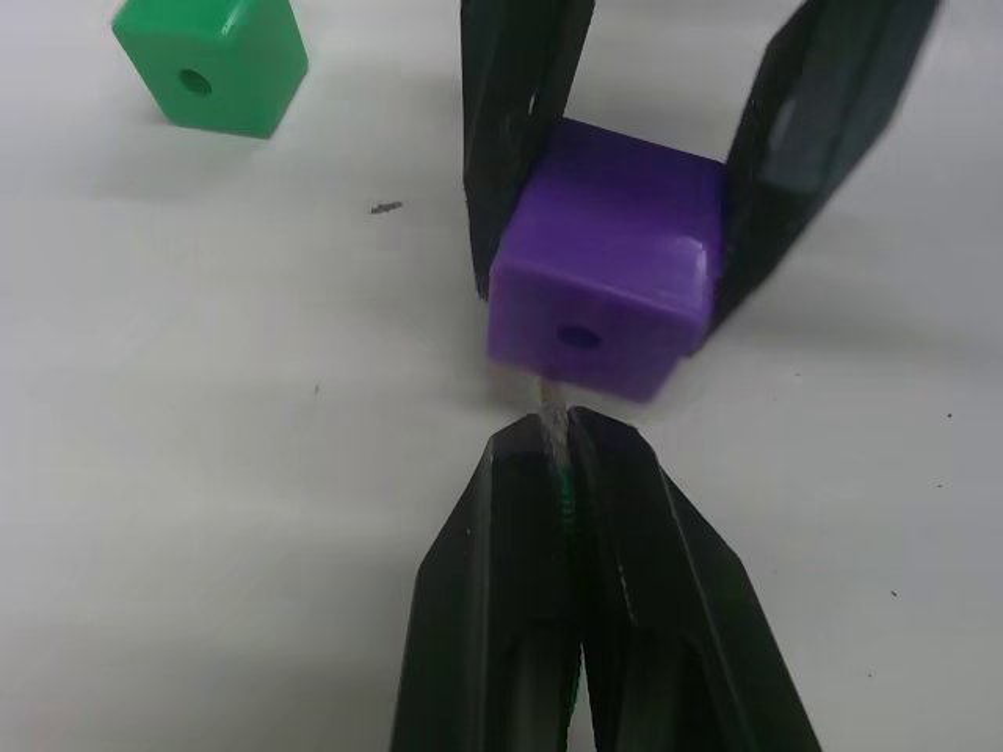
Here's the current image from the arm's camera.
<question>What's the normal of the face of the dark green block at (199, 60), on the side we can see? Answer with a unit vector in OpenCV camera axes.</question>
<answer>[-0.07, 0.90, -0.44]</answer>
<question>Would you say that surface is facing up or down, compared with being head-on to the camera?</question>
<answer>down</answer>
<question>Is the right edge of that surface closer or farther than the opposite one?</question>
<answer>closer</answer>
